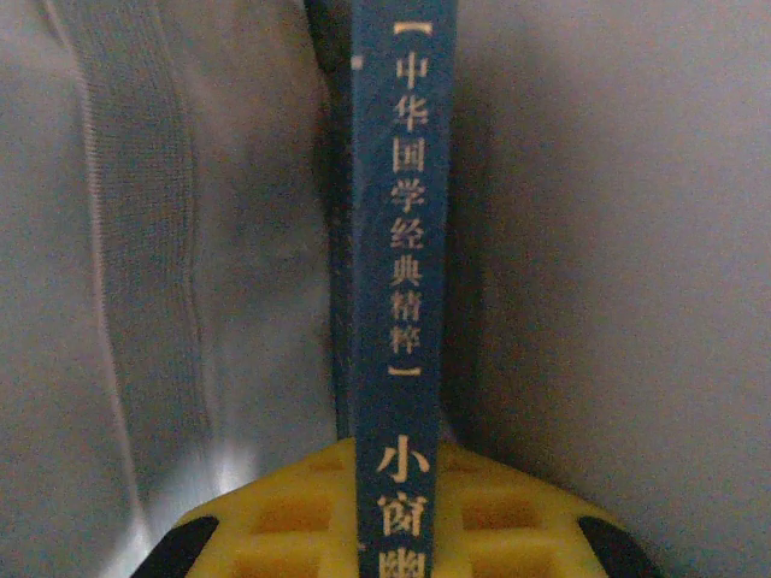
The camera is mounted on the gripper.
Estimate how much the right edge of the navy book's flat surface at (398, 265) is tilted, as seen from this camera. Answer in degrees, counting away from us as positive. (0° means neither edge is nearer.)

1

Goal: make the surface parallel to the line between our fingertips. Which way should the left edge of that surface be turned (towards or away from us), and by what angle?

0°

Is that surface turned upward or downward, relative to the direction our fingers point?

Upward

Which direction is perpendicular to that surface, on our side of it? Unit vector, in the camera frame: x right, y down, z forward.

(-0.01, 0.16, -0.99)

